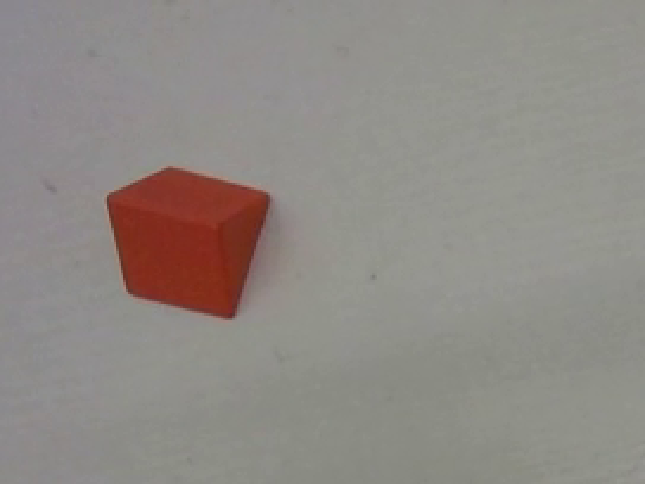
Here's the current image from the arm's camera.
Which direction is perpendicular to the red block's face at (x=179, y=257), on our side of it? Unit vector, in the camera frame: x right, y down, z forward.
x=-0.42, y=0.39, z=-0.82
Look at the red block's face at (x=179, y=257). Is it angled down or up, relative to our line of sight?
Down.
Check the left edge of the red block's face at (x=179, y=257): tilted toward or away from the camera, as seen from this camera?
Away.
